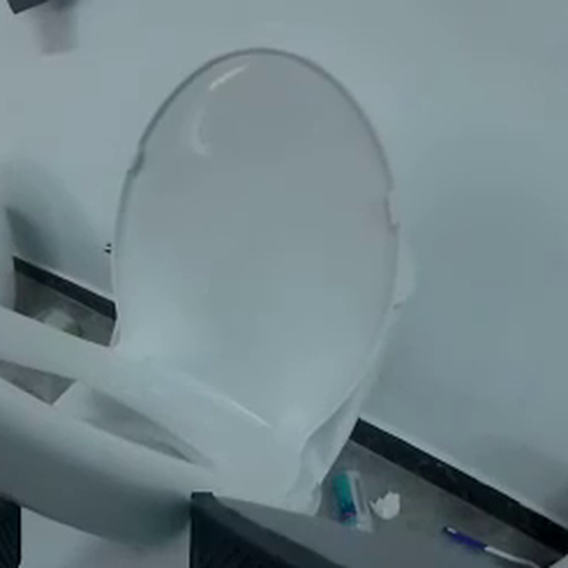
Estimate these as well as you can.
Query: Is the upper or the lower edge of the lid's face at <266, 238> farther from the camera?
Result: the lower edge
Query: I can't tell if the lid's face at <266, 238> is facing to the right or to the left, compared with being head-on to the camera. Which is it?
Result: to the left
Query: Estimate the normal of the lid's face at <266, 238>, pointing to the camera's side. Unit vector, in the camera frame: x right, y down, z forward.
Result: x=-0.31, y=0.30, z=-0.90
